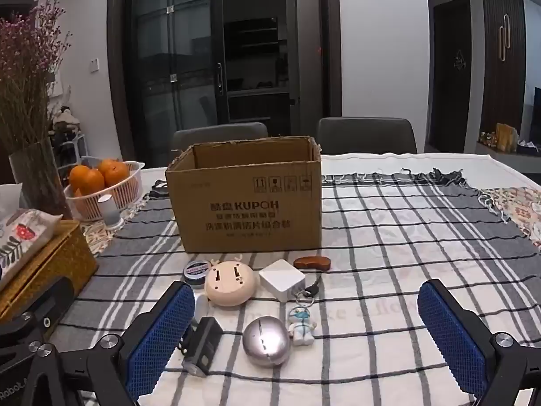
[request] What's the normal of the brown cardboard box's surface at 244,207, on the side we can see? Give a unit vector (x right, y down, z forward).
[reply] x=-0.07, y=0.49, z=-0.87
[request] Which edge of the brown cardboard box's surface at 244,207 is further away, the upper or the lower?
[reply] The lower edge.
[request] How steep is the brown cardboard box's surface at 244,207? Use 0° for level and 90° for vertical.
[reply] 89°.
